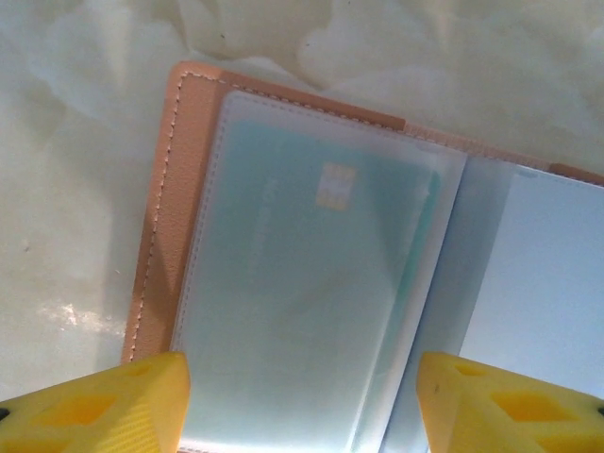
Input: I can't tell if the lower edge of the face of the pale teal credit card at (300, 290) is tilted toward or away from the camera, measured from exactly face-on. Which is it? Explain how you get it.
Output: Normal (right, down, forward): [0.05, 0.15, -0.99]
Result: away
